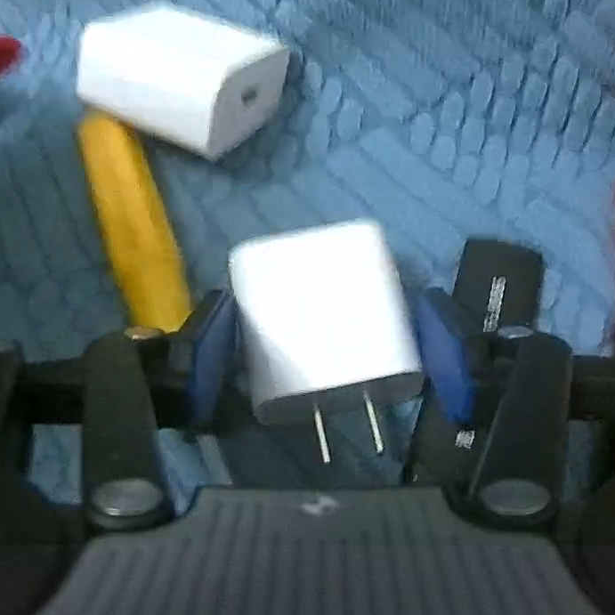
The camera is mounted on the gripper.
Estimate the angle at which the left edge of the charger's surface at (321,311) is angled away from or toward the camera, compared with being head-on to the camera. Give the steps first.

Normal (right, down, forward): [-0.08, -0.42, -0.91]
Result: away from the camera by 4 degrees

